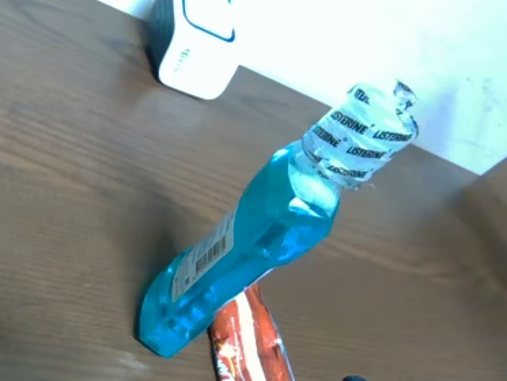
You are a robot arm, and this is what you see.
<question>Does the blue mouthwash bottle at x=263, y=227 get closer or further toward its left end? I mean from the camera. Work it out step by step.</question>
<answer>Ends: left x=141, y=341; right x=410, y=89
Axis, right to left (right, down, forward): (-0.63, 0.68, 0.37)
Result: further</answer>
